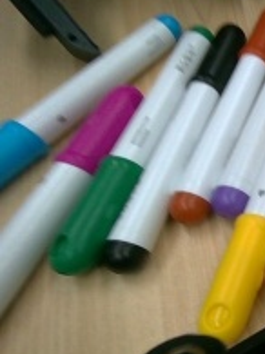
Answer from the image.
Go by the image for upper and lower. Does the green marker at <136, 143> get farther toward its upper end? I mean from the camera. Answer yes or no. Yes.
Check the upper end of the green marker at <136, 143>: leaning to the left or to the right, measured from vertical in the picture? Right.
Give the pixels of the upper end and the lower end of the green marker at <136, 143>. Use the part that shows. <203, 27> and <61, 273>
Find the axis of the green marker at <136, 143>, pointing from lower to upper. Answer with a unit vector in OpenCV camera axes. [0.40, -0.84, 0.37]
